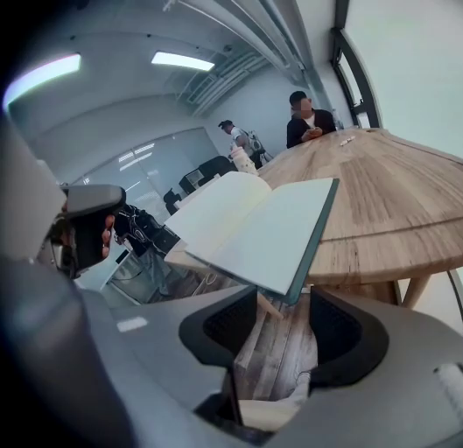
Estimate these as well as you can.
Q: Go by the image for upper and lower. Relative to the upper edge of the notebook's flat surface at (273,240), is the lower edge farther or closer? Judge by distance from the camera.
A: closer
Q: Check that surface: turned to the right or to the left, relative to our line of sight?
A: left
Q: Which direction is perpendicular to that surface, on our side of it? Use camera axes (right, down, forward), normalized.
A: [-0.56, -0.74, -0.37]
